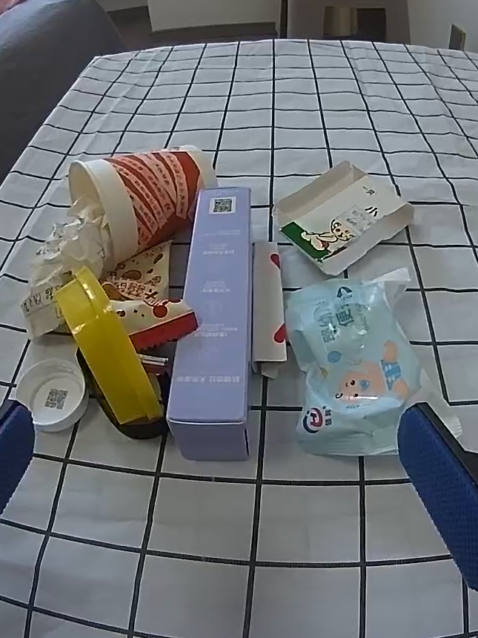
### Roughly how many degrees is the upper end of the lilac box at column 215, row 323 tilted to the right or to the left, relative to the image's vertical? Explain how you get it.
Ends: upper column 225, row 186; lower column 205, row 460
Result: To the right by 4°.

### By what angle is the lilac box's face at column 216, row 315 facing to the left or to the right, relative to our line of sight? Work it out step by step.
Normal (right, down, forward): (-0.06, -0.61, -0.79)
Result: To the left by 7°.

